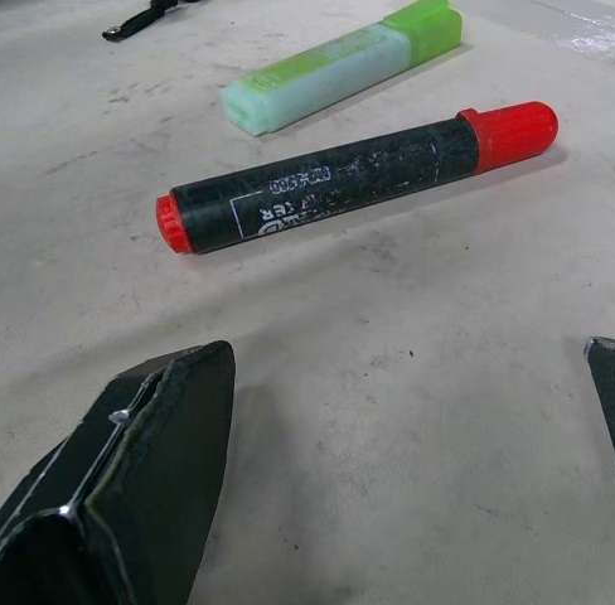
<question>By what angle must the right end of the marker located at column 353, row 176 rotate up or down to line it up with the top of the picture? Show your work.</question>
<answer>Ends: right column 557, row 121; left column 160, row 231
Result: Turn it 15° down.</answer>
